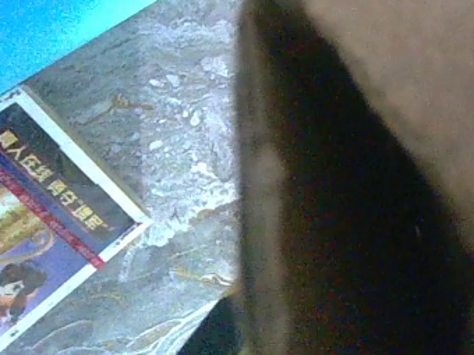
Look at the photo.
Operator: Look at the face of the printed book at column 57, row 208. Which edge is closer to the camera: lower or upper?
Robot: Upper
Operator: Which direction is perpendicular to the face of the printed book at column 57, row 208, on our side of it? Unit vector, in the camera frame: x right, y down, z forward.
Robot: (0.31, 0.22, -0.92)
